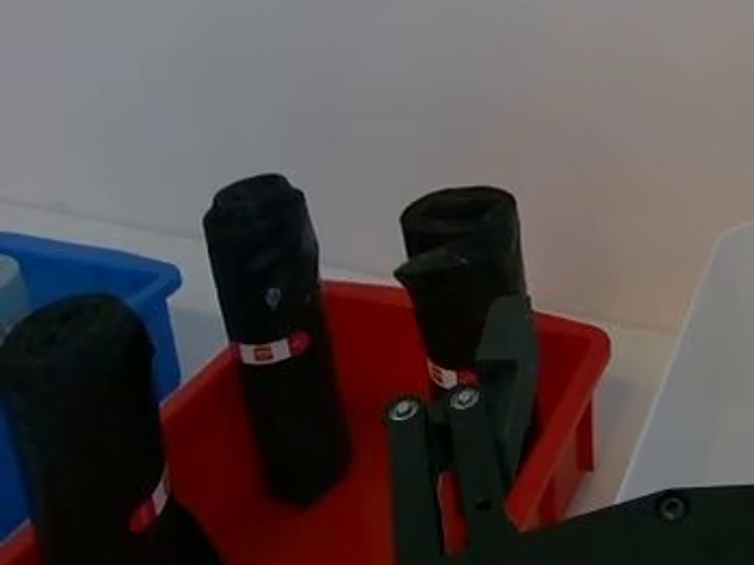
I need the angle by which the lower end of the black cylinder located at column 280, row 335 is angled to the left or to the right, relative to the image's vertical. 12 degrees to the right
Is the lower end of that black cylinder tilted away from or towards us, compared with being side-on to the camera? away from us
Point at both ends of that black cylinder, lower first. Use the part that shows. column 316, row 501 and column 247, row 178
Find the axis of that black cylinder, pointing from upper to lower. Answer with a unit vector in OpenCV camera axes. x=0.16, y=0.81, z=0.57
